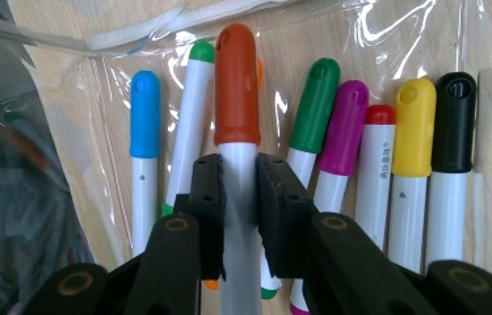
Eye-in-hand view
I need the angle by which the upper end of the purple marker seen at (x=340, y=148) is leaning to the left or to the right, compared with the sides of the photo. right by 14°
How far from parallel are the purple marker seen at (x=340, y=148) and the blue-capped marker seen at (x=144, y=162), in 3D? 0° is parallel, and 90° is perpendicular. 7°
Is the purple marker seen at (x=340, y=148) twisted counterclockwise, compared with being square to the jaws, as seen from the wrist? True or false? false
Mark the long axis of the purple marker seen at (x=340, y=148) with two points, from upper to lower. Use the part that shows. (x=357, y=80) and (x=324, y=212)
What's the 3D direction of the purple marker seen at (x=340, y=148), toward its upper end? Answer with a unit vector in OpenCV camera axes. [0.19, -0.97, -0.14]
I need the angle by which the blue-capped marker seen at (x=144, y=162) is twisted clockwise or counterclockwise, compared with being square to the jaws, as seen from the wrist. CW by 3°
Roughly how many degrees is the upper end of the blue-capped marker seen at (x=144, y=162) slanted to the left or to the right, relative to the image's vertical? 0°
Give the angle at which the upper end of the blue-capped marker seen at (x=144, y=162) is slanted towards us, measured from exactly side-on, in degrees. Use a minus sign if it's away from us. 14
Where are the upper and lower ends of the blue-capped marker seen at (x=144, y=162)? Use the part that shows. (x=144, y=71) and (x=144, y=254)
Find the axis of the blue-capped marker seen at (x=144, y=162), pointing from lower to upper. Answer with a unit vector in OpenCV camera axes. [0.07, -0.98, -0.20]
